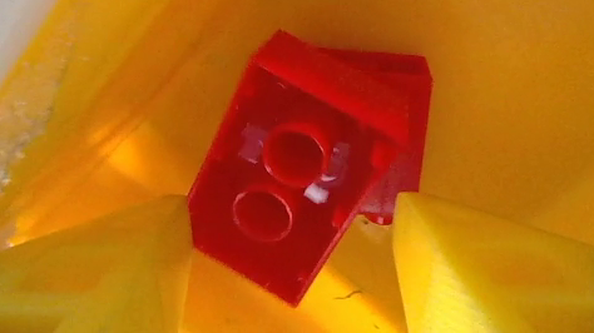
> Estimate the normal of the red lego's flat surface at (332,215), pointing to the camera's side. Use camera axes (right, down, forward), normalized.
x=-0.08, y=0.38, z=-0.92
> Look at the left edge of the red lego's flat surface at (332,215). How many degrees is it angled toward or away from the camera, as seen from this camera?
Away by 1 degree
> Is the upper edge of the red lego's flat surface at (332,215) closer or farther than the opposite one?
Closer
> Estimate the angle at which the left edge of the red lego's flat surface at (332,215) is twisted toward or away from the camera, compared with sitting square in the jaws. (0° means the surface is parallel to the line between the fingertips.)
Away by 6 degrees
